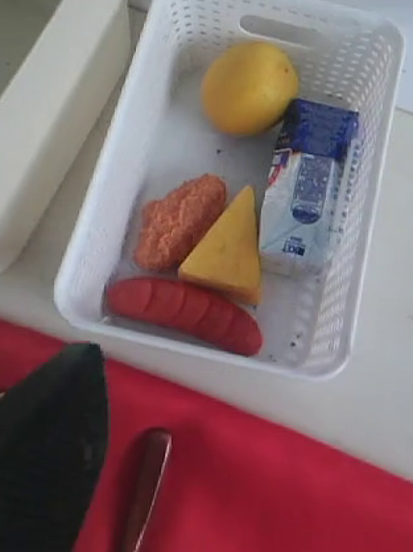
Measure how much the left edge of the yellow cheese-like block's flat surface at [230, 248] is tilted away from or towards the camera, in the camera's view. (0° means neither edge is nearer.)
1° away from the camera

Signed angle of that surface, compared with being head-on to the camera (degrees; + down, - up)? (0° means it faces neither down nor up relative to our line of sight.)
-16

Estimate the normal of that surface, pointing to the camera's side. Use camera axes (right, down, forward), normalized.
[-0.05, -0.24, -0.97]

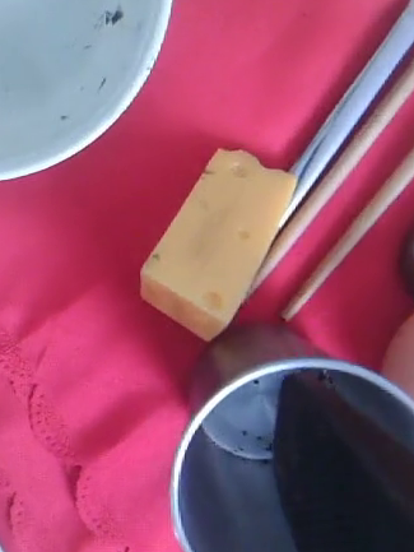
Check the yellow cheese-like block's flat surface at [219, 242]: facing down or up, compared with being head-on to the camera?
Up

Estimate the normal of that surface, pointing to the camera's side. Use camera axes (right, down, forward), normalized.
[0.26, -0.49, -0.83]

